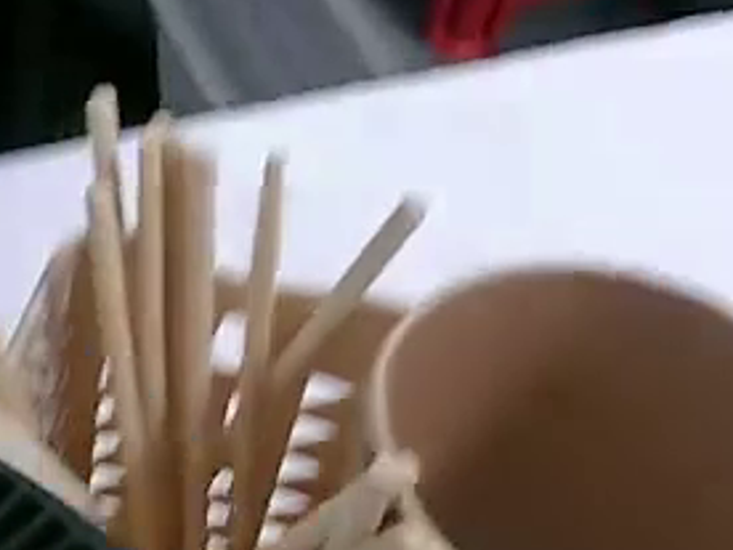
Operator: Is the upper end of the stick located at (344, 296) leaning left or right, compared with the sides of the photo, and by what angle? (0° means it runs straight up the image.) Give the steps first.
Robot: Ends: upper (418, 204); lower (273, 386)
Result: 38 degrees right
